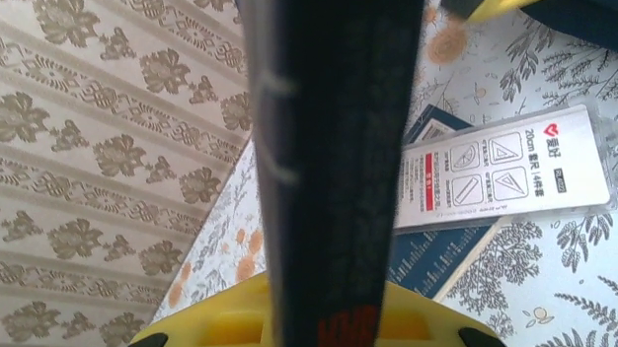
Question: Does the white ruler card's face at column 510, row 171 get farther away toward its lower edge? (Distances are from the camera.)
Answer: no

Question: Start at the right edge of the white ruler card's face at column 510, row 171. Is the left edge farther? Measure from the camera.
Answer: yes

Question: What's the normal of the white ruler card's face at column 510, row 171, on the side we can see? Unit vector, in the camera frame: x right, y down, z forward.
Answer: [-0.68, -0.37, -0.63]

